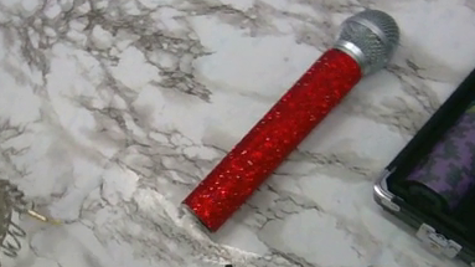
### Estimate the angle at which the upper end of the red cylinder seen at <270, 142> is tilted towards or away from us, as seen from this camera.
15° away

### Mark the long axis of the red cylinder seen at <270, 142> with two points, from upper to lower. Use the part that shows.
<353, 58> and <196, 217>

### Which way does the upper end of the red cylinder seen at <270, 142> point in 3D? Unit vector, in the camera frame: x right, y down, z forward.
(0.68, -0.70, 0.22)

